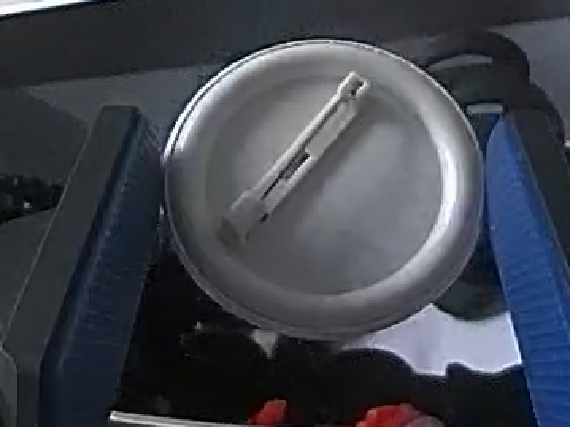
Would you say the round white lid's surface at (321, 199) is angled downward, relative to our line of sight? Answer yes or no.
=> No
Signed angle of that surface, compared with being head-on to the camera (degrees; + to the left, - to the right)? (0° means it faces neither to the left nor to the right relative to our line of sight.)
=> 1
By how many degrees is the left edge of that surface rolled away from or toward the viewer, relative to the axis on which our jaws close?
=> 0 degrees
